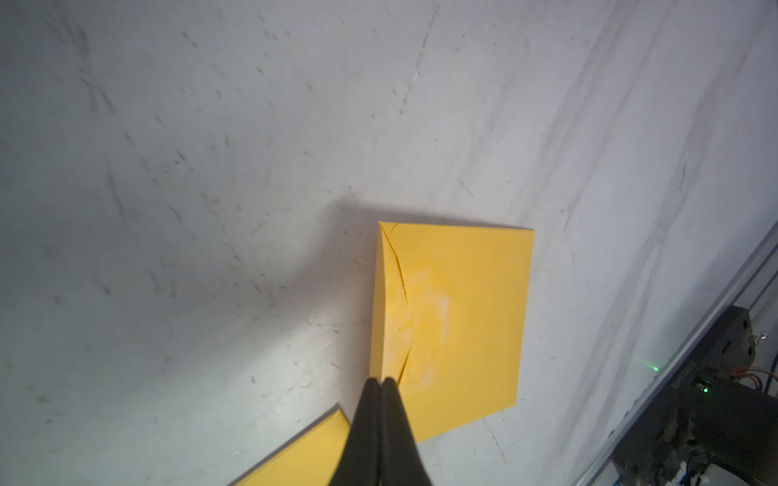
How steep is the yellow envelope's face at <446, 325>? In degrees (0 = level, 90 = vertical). 8 degrees
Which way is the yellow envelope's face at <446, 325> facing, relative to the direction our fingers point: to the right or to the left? Right
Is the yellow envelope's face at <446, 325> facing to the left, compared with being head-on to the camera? No
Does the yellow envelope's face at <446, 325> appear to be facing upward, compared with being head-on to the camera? No
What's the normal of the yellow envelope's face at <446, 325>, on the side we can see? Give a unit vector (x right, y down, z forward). [0.48, 0.09, -0.87]
